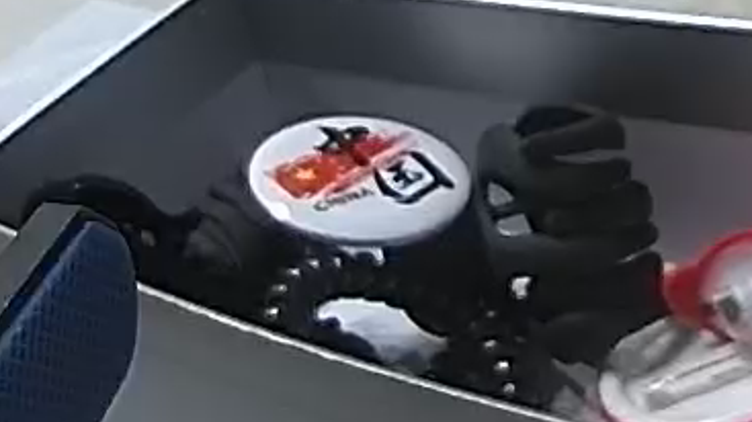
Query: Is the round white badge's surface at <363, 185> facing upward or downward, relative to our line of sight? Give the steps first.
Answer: Normal (right, down, forward): [0.00, -0.78, -0.63]
Result: upward
